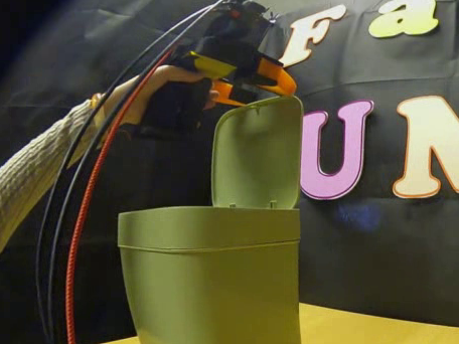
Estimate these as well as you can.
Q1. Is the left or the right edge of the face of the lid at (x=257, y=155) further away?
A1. Left.

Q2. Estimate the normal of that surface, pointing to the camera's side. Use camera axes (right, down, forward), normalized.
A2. (-0.75, -0.07, -0.66)

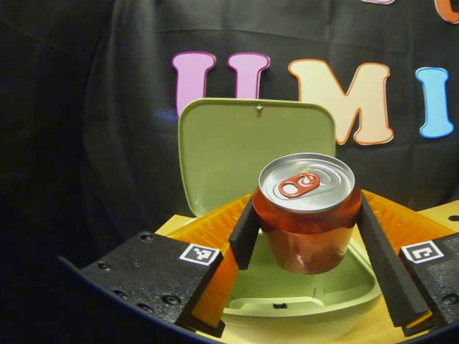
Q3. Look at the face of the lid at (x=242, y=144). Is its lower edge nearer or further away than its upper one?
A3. Further away.

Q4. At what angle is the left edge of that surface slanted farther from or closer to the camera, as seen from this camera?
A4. 4° closer.

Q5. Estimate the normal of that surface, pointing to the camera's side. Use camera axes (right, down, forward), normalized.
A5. (0.01, 0.33, -0.94)

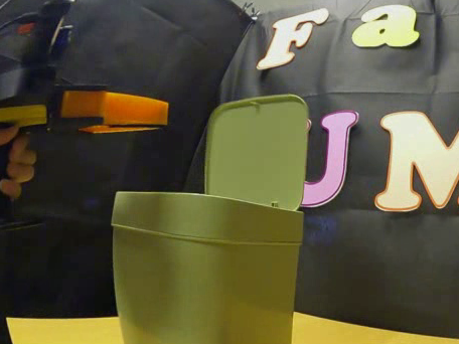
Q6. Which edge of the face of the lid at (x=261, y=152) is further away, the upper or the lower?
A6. Upper.

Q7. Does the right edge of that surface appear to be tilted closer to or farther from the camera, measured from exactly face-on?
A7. Closer.

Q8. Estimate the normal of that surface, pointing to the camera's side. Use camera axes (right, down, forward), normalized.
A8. (-0.64, -0.14, -0.76)

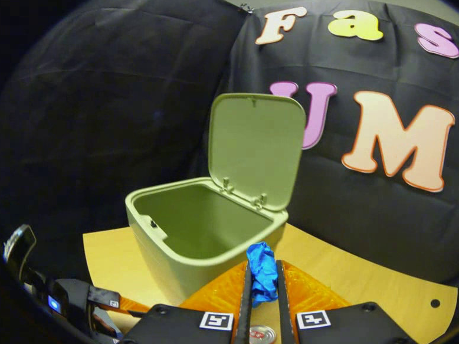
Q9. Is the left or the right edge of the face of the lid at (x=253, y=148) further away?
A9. Left.

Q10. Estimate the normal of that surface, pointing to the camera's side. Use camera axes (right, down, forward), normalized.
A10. (-0.70, 0.21, -0.68)

